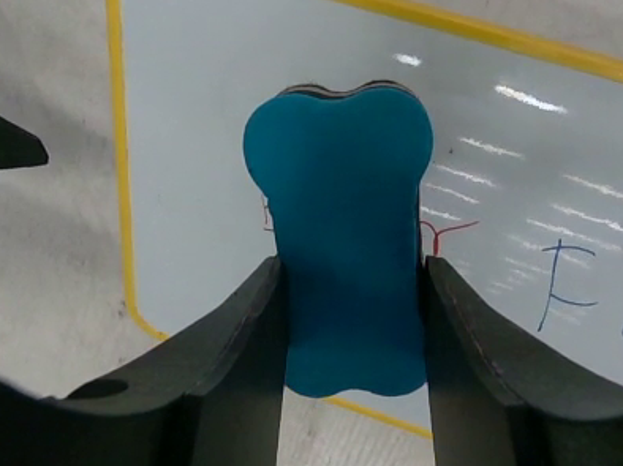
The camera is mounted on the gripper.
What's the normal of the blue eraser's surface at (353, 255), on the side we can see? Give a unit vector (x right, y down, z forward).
x=-0.10, y=0.38, z=-0.92

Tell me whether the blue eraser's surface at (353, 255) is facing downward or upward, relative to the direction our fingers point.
Up

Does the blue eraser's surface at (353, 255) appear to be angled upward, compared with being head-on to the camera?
No

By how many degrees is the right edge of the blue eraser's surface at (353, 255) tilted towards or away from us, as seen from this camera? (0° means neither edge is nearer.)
2° towards

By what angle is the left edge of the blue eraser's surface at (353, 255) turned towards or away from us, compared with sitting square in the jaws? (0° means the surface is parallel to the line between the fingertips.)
1° away

